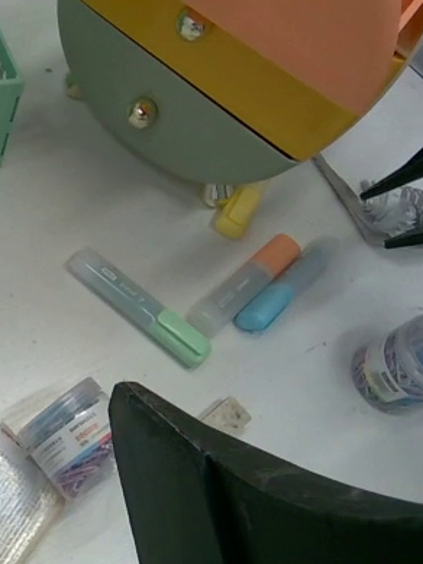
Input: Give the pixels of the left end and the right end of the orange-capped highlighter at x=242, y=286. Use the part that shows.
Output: x=195, y=329 and x=292, y=240
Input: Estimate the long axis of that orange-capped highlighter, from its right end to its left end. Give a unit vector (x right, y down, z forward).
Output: [-0.63, 0.60, -0.49]
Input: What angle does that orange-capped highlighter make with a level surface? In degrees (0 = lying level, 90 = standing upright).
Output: 13°
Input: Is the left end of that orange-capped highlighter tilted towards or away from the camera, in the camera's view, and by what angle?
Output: towards by 31°
